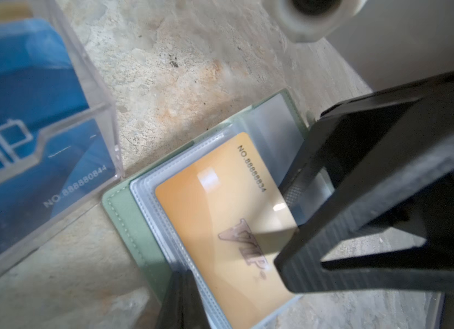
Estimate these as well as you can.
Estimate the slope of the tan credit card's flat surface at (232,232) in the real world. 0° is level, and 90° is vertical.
29 degrees
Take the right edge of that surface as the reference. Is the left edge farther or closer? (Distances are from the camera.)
Closer
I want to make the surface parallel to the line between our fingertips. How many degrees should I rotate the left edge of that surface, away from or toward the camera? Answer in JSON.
{"turn": "away", "degrees": 1}
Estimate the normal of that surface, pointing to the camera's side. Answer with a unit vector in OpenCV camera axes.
(0.26, -0.07, -0.96)
